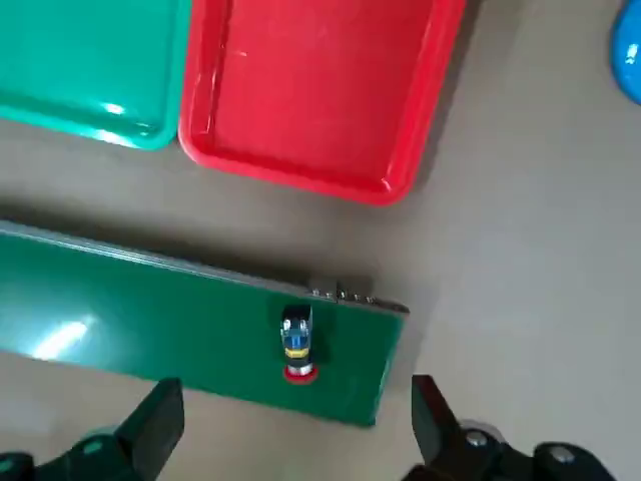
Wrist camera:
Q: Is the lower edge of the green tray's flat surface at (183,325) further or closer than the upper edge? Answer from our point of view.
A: further
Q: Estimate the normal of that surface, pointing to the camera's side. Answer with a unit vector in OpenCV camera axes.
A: (-0.05, 0.27, -0.96)
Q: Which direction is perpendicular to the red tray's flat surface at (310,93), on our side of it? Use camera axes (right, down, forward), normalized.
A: (-0.05, 0.26, -0.96)
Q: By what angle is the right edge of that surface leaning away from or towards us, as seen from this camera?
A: towards by 4 degrees
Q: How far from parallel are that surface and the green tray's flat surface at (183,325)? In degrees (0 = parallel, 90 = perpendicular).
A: 1 degree
